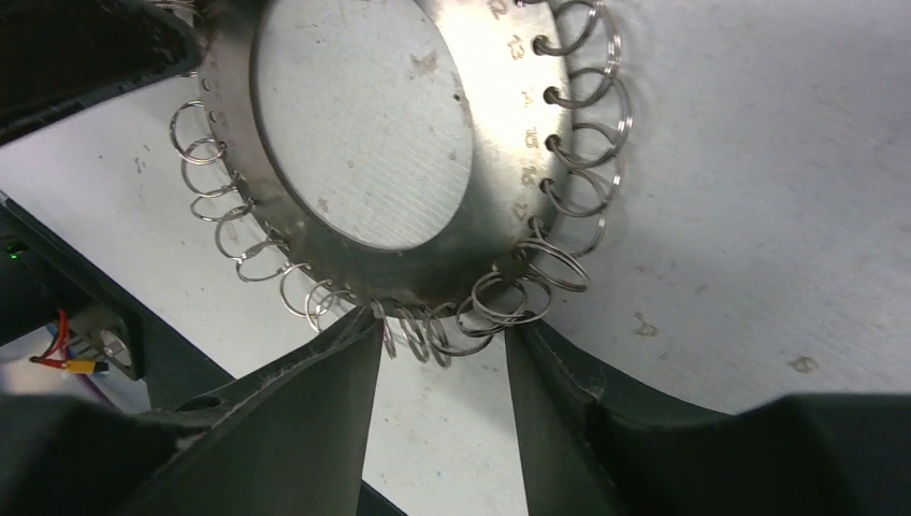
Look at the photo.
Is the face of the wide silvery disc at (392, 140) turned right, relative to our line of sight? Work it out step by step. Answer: Normal (right, down, forward): x=-0.47, y=0.43, z=-0.77
Result: no
